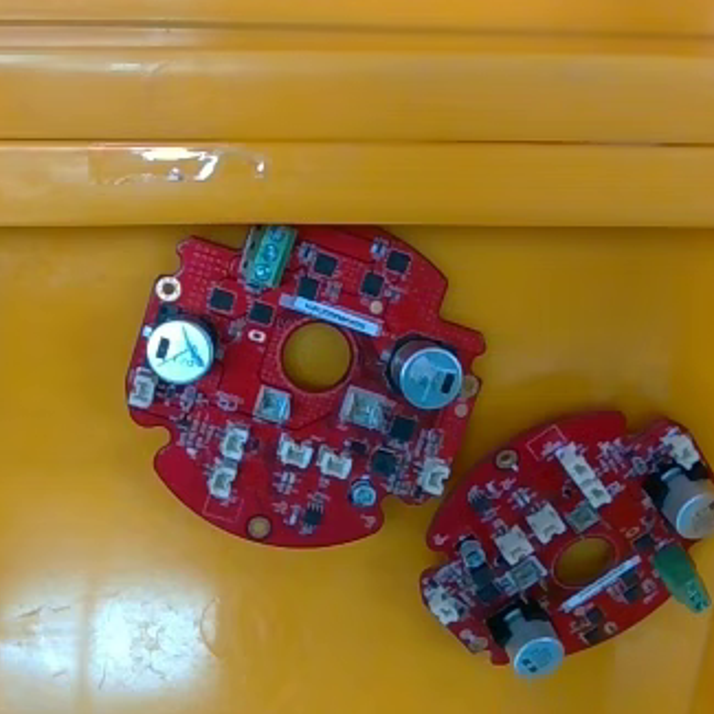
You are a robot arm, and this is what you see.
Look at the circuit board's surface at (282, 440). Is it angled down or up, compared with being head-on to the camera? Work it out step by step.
Normal (right, down, forward): (0.15, 0.15, -0.98)
Result: down

